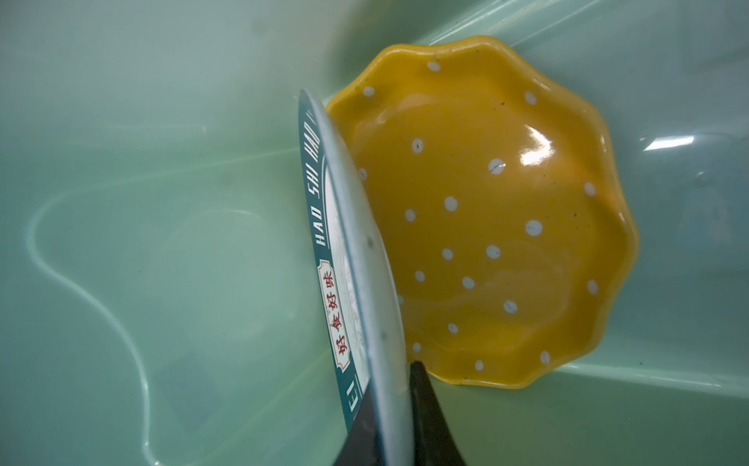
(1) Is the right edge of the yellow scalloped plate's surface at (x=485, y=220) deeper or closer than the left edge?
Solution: Closer
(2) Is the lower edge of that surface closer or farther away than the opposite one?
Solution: Farther away
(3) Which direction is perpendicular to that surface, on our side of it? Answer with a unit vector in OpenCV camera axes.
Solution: [-0.56, 0.34, -0.76]
